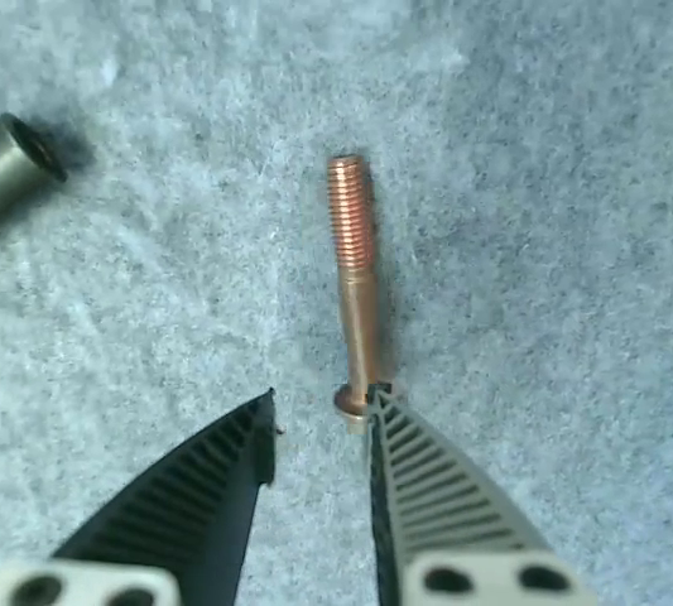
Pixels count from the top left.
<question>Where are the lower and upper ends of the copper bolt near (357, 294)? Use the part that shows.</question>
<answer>(362, 432) and (352, 155)</answer>
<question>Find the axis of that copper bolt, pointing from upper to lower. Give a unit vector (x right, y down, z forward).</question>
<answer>(0.05, 0.91, 0.41)</answer>
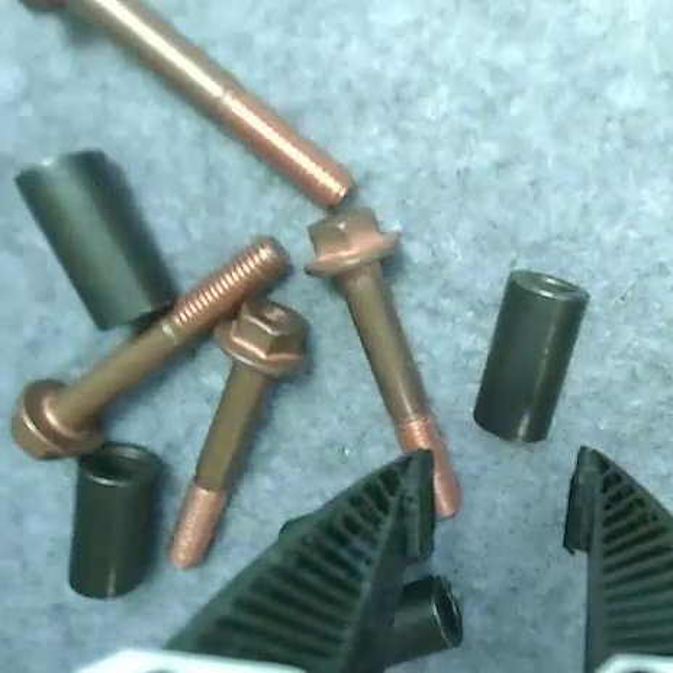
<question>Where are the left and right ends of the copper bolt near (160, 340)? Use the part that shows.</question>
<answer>(22, 449) and (280, 246)</answer>
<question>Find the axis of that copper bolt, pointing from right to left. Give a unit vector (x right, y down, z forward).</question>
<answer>(-0.75, 0.57, 0.32)</answer>
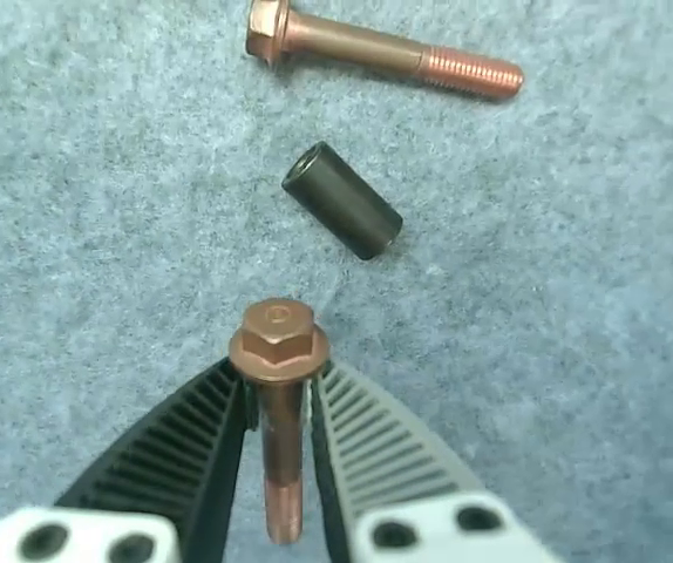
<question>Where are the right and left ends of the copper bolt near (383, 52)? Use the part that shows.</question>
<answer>(521, 85) and (249, 20)</answer>
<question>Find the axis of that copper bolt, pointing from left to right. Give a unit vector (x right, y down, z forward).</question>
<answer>(0.96, 0.17, 0.21)</answer>
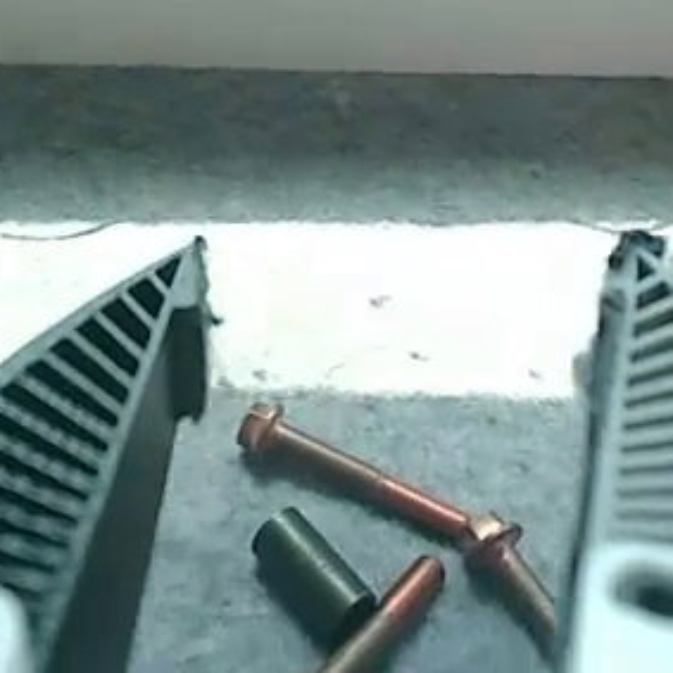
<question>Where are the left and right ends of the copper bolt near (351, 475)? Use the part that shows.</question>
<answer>(242, 422) and (466, 530)</answer>
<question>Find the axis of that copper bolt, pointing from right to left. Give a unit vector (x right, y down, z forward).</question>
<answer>(-0.91, -0.40, 0.09)</answer>
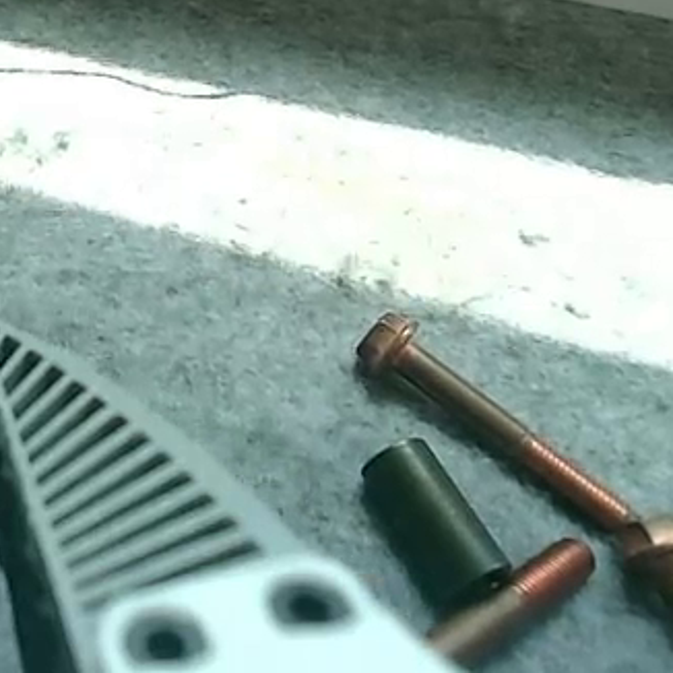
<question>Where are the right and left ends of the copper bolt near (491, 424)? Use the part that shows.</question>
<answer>(628, 528) and (369, 332)</answer>
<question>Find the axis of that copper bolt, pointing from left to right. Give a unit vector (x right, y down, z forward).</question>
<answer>(0.78, 0.62, -0.05)</answer>
